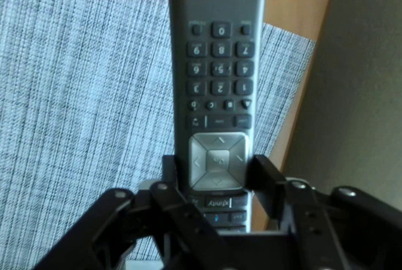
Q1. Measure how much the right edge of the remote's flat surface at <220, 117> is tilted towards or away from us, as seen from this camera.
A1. 14° away

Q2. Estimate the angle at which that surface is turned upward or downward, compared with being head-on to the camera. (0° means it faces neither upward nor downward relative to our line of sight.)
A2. 7° down

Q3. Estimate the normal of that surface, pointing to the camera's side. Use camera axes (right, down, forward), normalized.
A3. [0.18, 0.19, -0.97]

